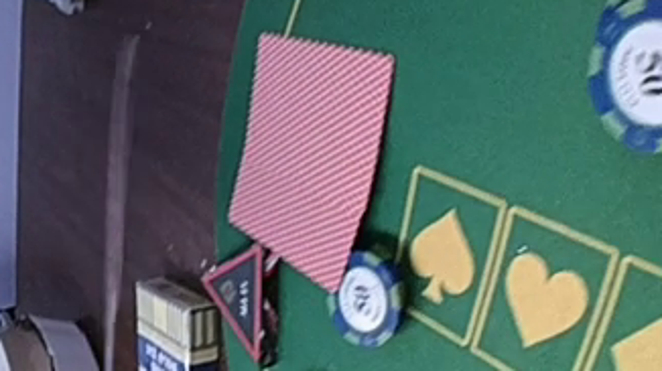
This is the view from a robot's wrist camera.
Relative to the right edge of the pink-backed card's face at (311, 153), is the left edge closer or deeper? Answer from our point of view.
Deeper
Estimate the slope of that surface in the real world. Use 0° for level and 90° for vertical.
7 degrees
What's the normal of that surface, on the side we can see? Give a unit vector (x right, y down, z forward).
[-0.74, -0.01, -0.67]
